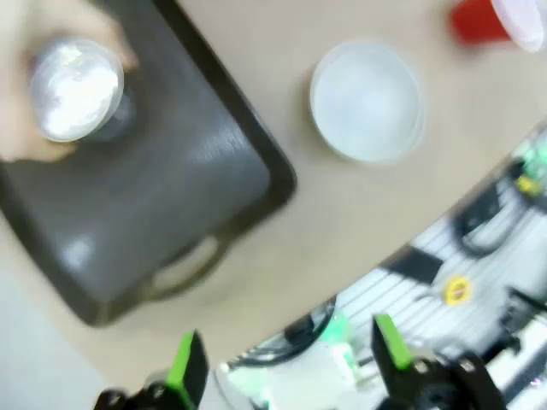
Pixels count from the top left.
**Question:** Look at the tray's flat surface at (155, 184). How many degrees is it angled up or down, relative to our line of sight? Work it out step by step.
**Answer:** Normal (right, down, forward): [0.15, 0.19, -0.97]
Result: Down by 8°

